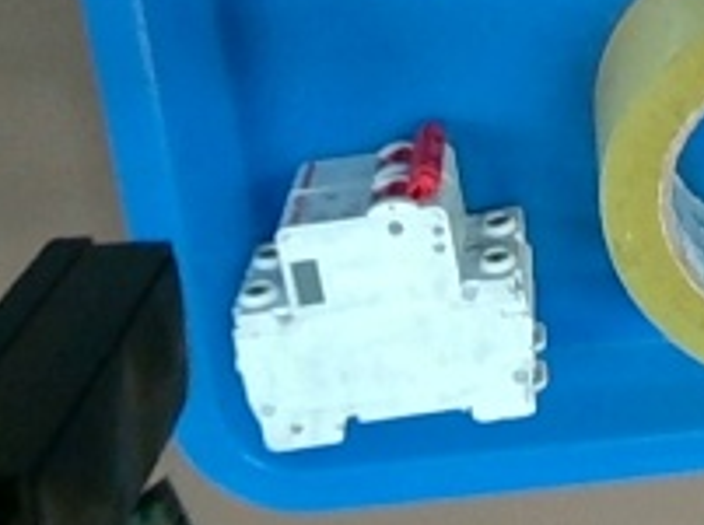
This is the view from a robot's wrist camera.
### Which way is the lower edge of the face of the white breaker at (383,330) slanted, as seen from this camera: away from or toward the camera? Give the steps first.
Normal (right, down, forward): x=-0.07, y=0.50, z=-0.86
Result: Away from the camera

